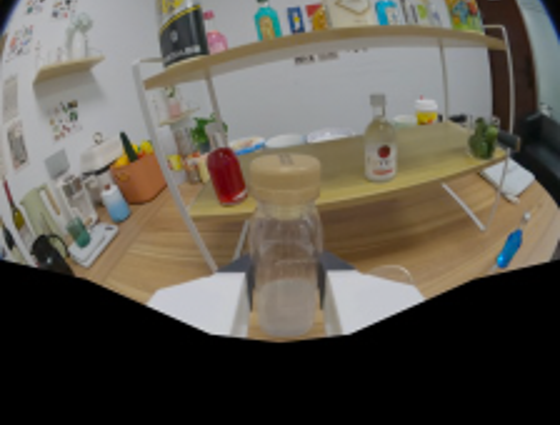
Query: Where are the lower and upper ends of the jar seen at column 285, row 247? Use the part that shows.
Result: column 286, row 336 and column 284, row 153
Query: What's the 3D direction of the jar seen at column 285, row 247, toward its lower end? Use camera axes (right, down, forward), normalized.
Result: (0.02, 0.92, 0.40)
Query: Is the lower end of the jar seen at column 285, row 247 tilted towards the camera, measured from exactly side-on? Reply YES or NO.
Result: NO
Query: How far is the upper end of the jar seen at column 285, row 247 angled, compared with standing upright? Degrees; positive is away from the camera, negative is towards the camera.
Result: 11
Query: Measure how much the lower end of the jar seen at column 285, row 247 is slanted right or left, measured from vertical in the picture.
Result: 0 degrees
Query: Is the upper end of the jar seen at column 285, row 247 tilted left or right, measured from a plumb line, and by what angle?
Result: 13 degrees right
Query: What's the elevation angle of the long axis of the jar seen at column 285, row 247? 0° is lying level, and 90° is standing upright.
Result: 73 degrees
